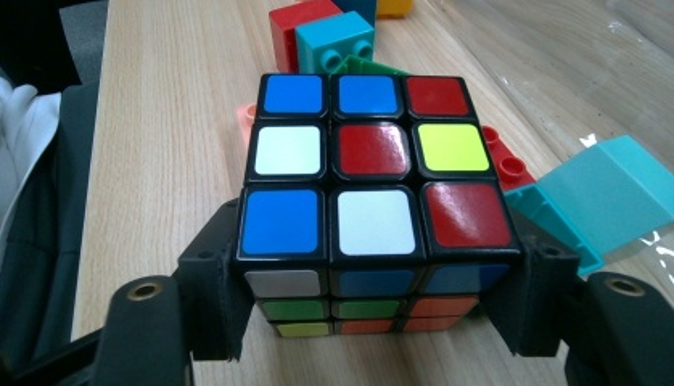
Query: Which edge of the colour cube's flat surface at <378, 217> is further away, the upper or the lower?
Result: upper
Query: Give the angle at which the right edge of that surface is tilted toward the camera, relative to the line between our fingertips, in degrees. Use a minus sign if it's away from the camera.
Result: 0
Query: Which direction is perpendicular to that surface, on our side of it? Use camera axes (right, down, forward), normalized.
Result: (0.01, -0.54, -0.84)
